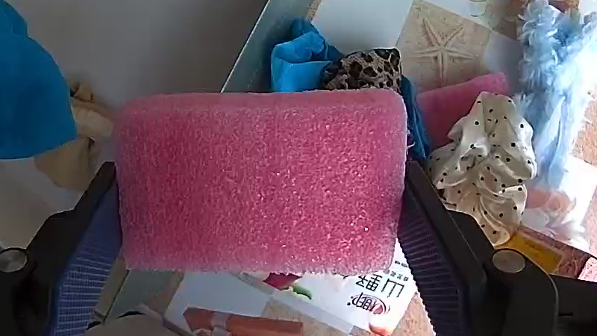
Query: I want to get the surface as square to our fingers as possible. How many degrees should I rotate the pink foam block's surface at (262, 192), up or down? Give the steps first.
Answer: Normal (right, down, forward): [0.02, 0.21, -0.98]
Fingers: [-0.08, -0.49, 0.87]
Result: turn it 18 degrees down
